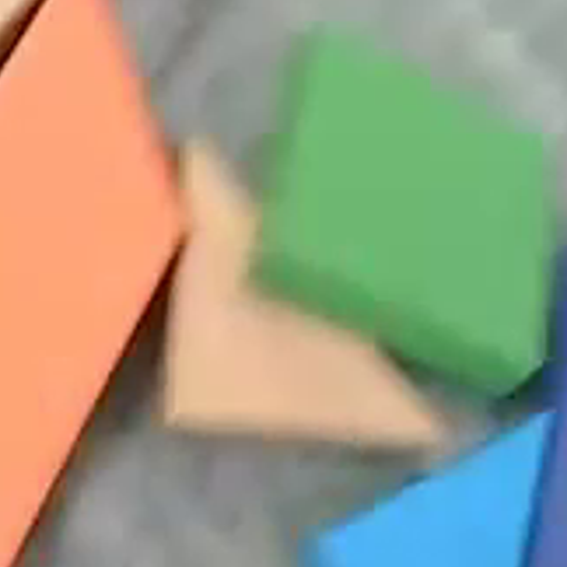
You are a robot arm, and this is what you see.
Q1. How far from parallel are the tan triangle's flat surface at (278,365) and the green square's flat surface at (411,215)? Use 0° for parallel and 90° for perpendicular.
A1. 14°

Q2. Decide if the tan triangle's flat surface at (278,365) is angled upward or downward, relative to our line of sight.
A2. up

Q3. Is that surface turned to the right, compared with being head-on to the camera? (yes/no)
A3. yes

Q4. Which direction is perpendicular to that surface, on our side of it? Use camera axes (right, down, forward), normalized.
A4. (0.22, -0.29, -0.93)

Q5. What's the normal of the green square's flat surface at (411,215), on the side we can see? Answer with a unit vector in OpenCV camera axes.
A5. (0.38, -0.43, -0.82)

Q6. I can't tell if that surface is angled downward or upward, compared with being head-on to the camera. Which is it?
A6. up

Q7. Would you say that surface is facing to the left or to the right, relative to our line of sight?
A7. right

